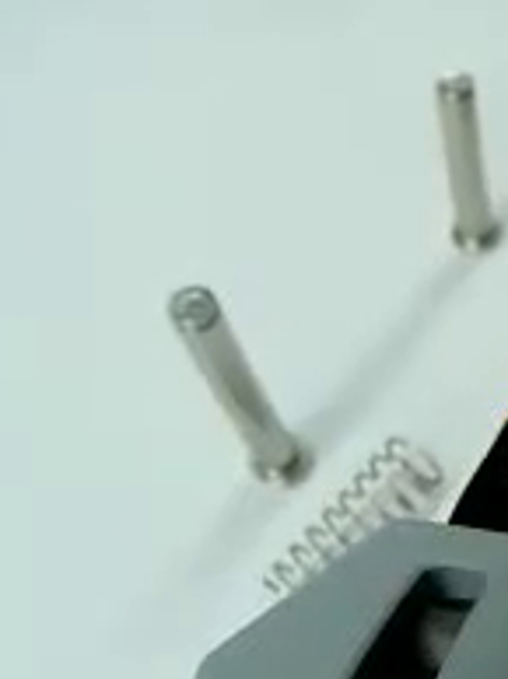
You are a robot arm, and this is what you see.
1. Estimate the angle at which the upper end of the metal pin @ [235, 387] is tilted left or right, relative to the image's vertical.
30 degrees left
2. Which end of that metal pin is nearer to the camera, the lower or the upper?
The upper end
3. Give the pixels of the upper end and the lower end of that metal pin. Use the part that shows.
[183, 289] and [294, 482]
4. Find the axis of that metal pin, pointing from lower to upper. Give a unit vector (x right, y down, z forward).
(-0.30, -0.66, -0.69)
